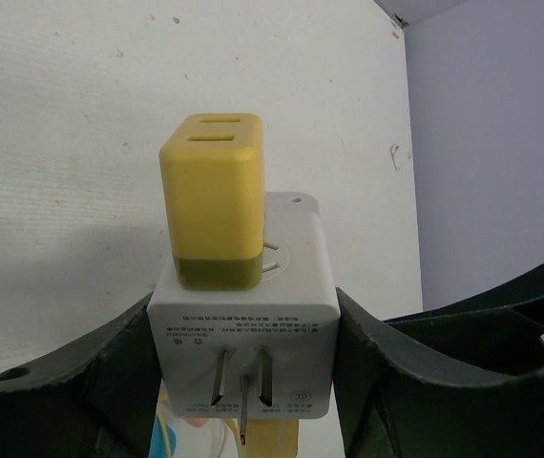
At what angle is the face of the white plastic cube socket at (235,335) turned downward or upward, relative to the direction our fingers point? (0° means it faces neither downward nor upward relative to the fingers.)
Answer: 23 degrees upward
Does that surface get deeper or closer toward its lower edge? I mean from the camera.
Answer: deeper
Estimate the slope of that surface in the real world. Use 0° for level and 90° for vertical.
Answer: 55 degrees
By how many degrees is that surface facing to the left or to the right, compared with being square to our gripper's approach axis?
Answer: 1 degree to the left
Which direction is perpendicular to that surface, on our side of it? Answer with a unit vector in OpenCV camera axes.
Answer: [0.00, 0.42, -0.91]
